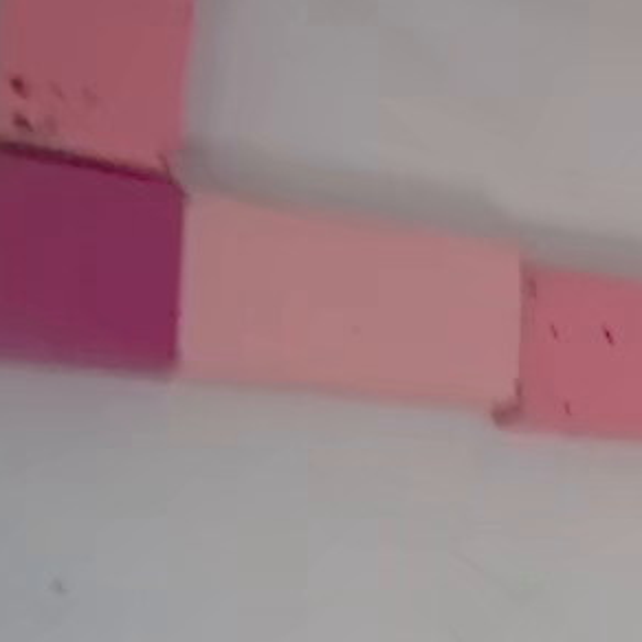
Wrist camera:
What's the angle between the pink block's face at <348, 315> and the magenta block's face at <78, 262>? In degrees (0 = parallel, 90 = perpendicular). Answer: 2°.
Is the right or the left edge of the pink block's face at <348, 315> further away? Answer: Right.
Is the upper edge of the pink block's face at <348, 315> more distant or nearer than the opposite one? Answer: More distant.
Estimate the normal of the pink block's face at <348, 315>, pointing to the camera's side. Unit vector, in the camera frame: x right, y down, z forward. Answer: [0.26, -0.18, -0.95]
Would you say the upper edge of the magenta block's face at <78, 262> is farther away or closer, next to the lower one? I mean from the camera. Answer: Farther away.
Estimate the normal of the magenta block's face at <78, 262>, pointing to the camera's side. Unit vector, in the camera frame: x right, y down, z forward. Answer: [0.22, -0.16, -0.96]
